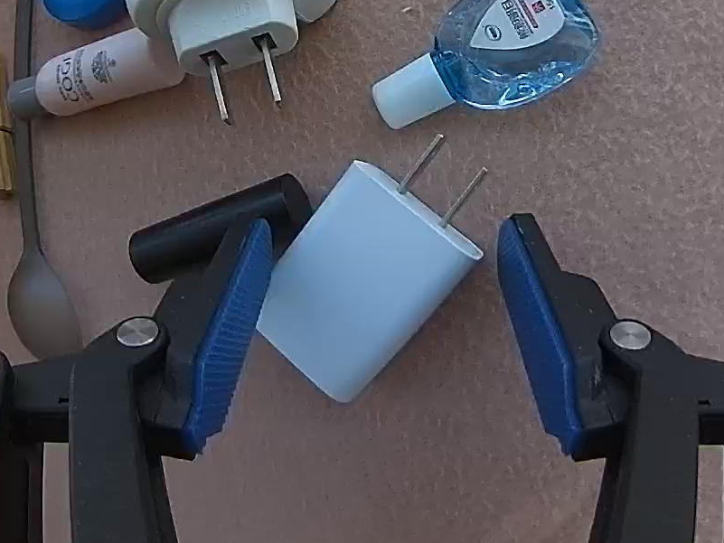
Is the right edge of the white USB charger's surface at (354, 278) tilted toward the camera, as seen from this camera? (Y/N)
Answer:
Y
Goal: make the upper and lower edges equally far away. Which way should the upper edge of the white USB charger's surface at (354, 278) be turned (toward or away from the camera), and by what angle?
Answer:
turn it away from the camera by 6 deg
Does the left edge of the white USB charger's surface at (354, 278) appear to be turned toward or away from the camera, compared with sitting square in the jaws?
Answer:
away
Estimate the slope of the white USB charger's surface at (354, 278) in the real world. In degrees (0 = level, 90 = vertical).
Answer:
1 deg
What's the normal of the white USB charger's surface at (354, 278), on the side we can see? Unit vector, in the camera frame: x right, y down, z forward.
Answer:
x=-0.27, y=0.08, z=-0.96
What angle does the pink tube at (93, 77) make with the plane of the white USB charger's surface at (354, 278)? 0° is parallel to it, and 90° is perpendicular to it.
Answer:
4 deg
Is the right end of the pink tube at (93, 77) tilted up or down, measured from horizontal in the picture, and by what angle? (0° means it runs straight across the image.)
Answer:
up by 19 deg
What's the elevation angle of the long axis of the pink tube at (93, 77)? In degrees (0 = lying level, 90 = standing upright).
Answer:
3 deg
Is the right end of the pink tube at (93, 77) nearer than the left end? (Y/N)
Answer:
Y
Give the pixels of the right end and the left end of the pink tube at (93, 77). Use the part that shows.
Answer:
(178, 48) and (10, 107)
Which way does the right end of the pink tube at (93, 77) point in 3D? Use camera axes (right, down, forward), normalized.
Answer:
x=0.93, y=-0.12, z=-0.34
